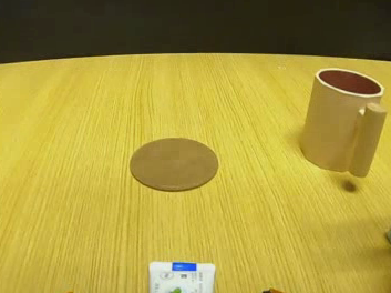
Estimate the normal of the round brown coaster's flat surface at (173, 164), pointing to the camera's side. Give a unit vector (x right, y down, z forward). (0.03, -0.80, -0.60)
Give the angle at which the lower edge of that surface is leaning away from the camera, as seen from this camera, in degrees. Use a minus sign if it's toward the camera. -49
